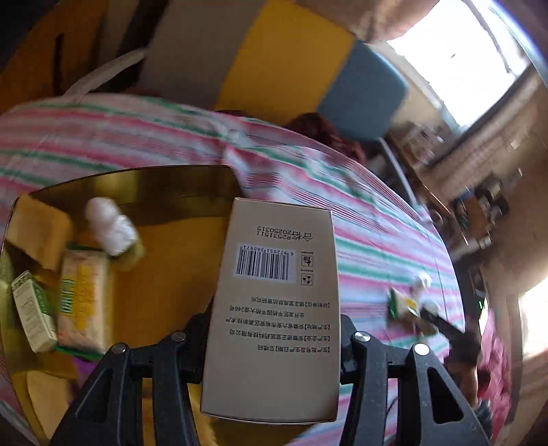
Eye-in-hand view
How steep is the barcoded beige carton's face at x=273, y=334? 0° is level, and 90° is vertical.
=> 22°
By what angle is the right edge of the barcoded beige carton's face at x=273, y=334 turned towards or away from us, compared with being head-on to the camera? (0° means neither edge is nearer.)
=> 5° away
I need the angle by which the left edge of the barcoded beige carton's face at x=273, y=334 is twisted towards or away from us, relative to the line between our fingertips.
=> 3° towards
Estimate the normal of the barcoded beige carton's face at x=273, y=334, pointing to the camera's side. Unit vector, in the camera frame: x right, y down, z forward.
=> x=0.08, y=-0.59, z=-0.80
